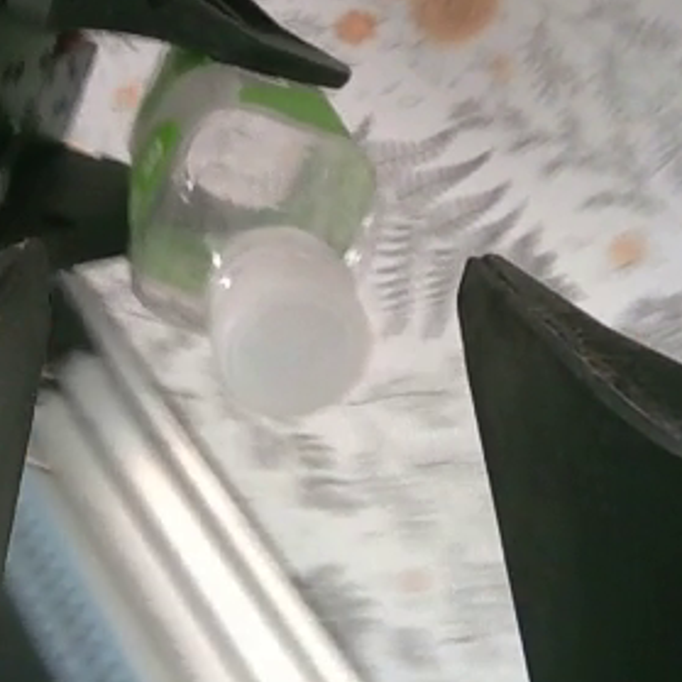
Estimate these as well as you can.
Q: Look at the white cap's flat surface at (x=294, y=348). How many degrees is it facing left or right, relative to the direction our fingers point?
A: 4° right.
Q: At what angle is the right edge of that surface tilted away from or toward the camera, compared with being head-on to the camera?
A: 6° away.
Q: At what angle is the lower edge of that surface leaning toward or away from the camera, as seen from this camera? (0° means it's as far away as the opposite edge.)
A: 31° away.
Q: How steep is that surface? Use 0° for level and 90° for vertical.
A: 47°.
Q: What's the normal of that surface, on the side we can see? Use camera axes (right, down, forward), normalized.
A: x=0.13, y=0.51, z=-0.85
